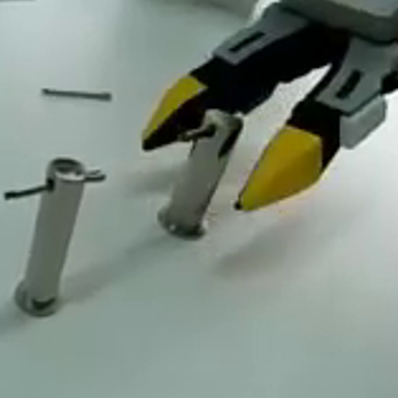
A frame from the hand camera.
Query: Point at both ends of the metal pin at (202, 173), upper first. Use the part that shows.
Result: (227, 111) and (176, 235)
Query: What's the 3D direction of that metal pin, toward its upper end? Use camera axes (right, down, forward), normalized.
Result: [0.34, -0.79, -0.51]
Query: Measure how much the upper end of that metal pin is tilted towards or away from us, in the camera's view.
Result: Towards by 28 deg
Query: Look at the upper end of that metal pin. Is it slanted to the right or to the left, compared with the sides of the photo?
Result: Right
